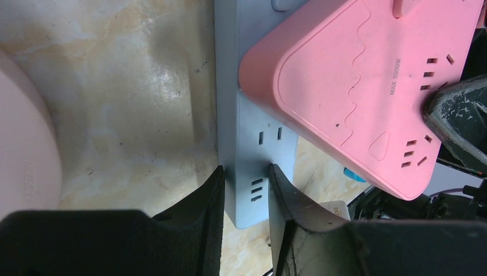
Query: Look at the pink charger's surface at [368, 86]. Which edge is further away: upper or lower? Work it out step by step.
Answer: Normal (right, down, forward): (0.38, 0.32, -0.87)
Result: lower
